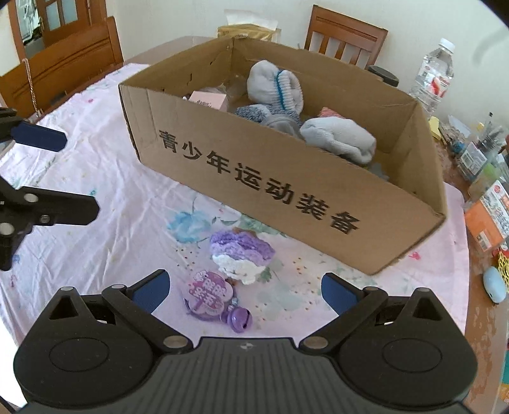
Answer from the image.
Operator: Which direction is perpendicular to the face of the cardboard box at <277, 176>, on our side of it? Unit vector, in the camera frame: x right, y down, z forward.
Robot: (-0.45, 0.70, -0.55)
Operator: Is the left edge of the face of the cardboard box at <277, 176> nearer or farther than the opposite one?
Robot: farther
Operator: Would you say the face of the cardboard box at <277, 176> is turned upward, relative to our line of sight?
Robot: no
